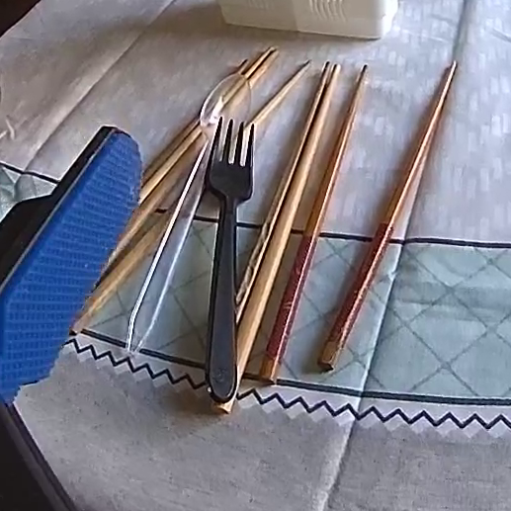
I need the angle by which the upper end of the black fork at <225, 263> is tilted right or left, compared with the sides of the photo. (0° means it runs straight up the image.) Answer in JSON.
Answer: {"direction": "right", "degrees": 3}
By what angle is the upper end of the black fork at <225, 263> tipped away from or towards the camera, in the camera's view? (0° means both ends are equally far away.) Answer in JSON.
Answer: {"direction": "away", "degrees": 40}
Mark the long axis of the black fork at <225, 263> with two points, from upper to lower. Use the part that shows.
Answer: <234, 119> and <221, 406>
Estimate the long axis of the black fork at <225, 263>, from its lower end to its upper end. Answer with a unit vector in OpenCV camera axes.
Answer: (0.02, -0.78, 0.62)
